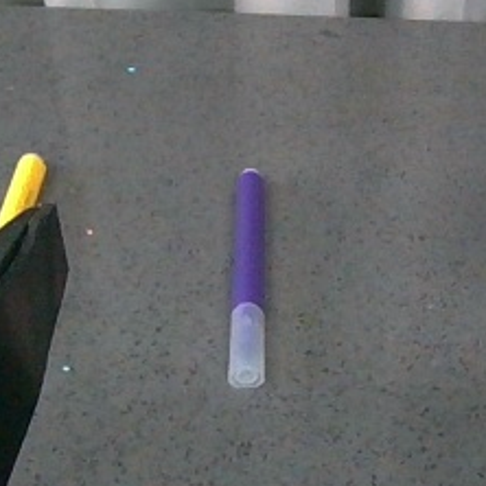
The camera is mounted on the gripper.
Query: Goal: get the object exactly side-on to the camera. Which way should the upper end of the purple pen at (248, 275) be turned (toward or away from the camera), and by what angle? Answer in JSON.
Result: {"turn": "toward", "degrees": 45}
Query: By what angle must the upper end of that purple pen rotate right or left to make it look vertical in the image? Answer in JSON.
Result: {"turn": "left", "degrees": 1}
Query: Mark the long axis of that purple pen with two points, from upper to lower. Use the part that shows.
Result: (251, 169) and (246, 386)
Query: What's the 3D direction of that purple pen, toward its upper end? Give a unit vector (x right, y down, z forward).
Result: x=0.02, y=-0.69, z=0.72
